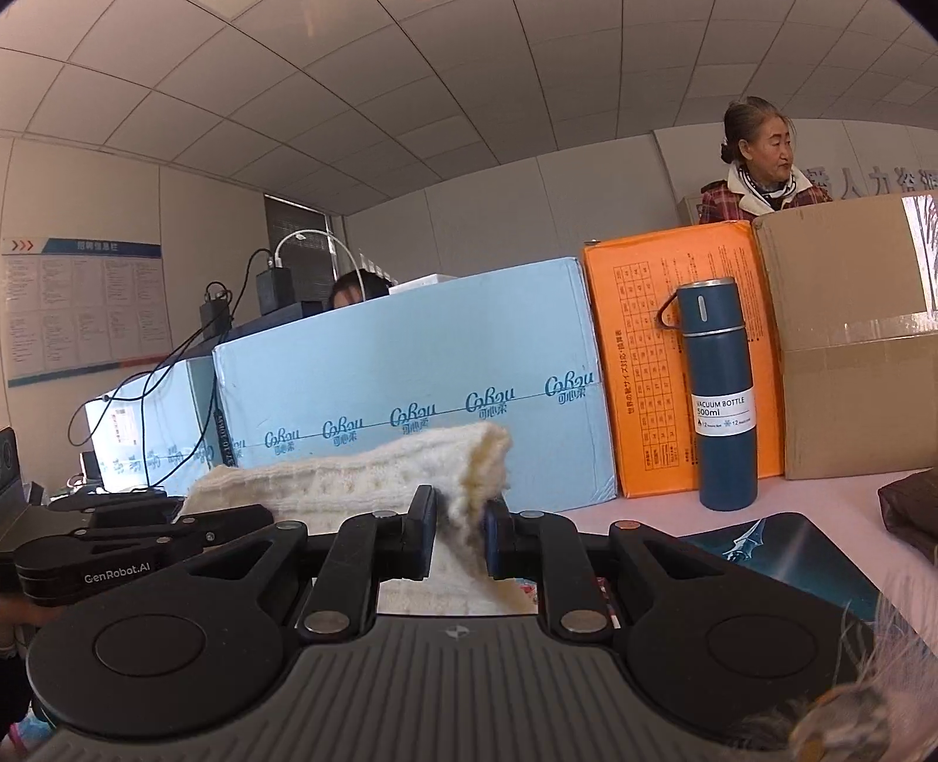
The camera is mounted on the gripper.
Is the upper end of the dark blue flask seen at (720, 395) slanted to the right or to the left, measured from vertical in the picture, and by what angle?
7° left
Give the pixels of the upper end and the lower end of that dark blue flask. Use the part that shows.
(699, 281) and (728, 510)
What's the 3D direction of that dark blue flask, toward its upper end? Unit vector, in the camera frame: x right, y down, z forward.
(-0.22, -0.97, -0.05)
